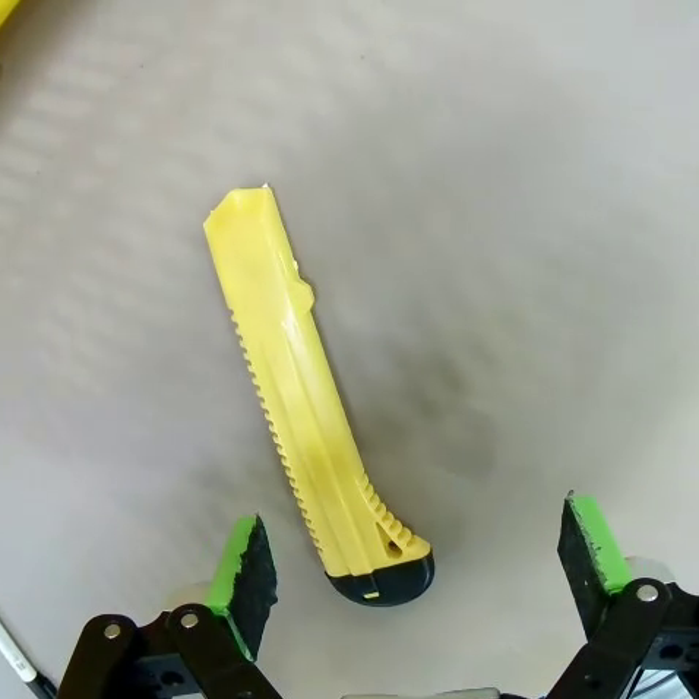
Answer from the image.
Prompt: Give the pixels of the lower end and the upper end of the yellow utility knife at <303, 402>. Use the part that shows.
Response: <387, 610> and <231, 191>

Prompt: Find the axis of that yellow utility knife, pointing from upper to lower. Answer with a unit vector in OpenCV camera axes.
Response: (0.31, 0.93, 0.21)

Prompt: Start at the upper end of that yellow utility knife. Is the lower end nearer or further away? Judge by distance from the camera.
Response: Further away

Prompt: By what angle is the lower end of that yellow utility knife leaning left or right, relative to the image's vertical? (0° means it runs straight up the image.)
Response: 20 degrees right

